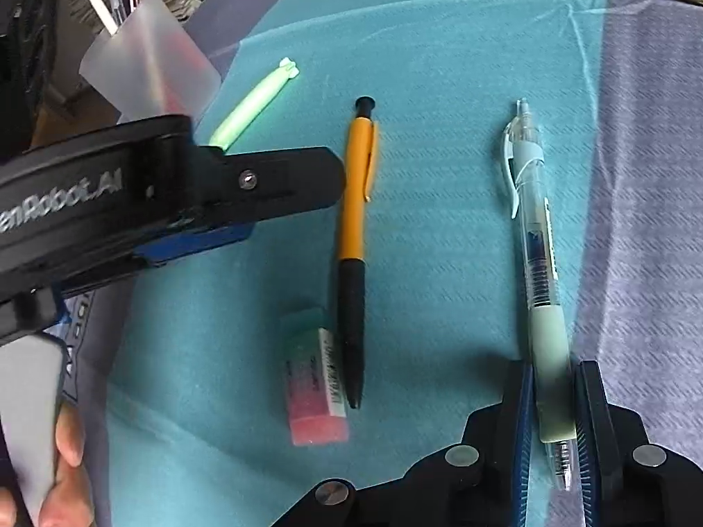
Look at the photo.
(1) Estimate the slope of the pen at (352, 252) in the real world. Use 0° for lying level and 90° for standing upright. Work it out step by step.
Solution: Ends: upper (368, 97); lower (354, 408)
Axis, lower to upper (right, down, forward): [0.03, -0.92, 0.40]
Up: [-0.49, -0.34, -0.80]
Result: 1 deg
